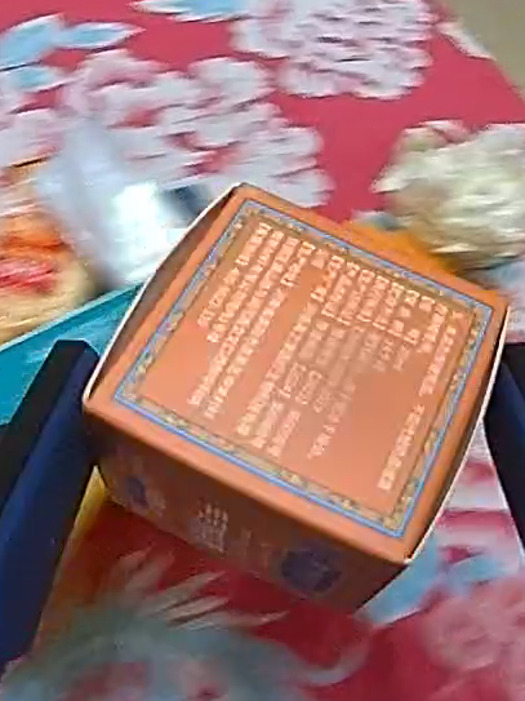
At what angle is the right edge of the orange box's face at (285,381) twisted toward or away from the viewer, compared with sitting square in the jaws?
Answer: away from the viewer by 5°
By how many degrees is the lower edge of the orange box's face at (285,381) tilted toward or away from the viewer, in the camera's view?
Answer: toward the viewer by 25°
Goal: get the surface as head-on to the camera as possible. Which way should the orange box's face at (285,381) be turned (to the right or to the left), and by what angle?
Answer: turn it to the left by 5°
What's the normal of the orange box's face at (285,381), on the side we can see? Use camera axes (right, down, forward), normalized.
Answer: x=0.06, y=-0.45, z=-0.89
